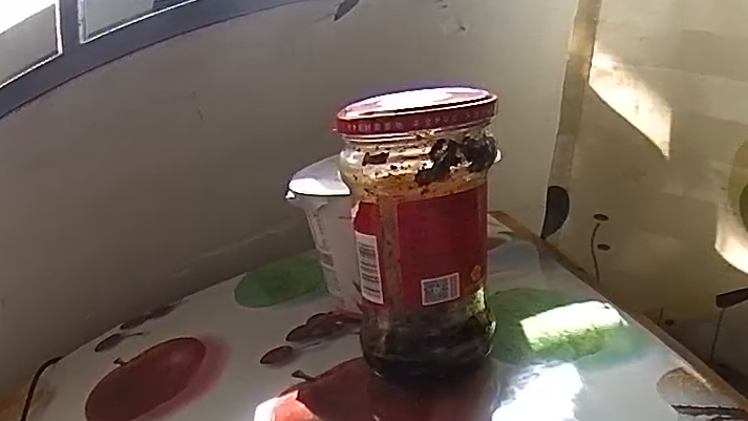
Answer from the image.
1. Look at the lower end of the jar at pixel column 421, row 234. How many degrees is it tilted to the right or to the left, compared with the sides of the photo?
right by 4 degrees
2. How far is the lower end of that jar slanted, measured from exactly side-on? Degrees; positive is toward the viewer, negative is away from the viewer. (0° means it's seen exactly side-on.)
-20
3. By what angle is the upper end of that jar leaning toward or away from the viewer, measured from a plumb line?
away by 2 degrees
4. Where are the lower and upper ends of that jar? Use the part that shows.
column 433, row 380 and column 415, row 90
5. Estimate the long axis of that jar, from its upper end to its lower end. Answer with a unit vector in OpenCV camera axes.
[0.13, 0.95, 0.28]
